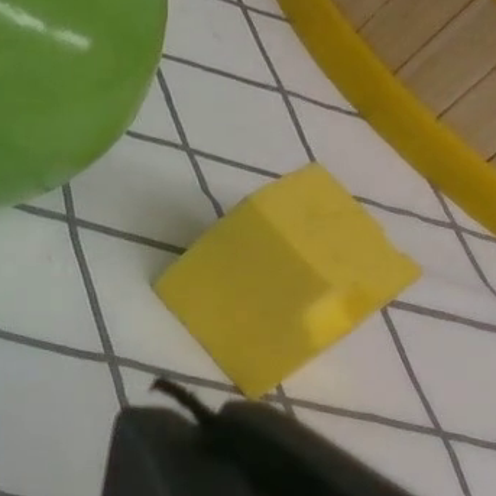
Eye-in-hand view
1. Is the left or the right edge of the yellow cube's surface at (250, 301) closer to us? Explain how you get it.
Normal (right, down, forward): x=-0.39, y=0.28, z=-0.88
Result: right
